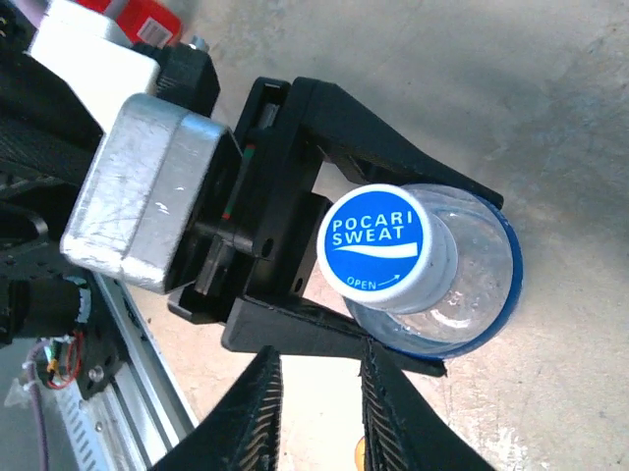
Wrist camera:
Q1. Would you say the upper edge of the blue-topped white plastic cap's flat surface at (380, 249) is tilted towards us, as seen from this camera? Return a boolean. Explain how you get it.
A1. Normal (right, down, forward): x=-0.39, y=-0.18, z=-0.90
Result: false

